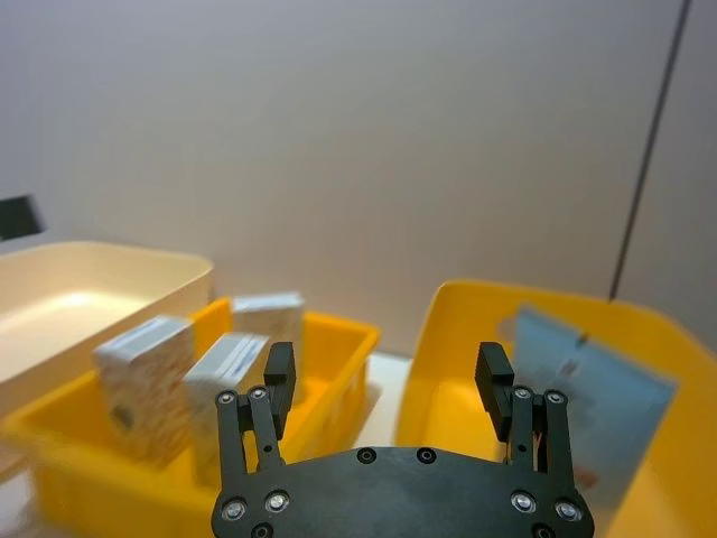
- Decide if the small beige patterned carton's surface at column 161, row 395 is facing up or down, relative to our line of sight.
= down
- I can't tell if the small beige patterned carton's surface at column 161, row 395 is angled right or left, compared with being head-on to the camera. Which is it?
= right
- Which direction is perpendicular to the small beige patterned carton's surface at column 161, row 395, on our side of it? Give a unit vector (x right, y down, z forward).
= [0.94, 0.11, -0.33]
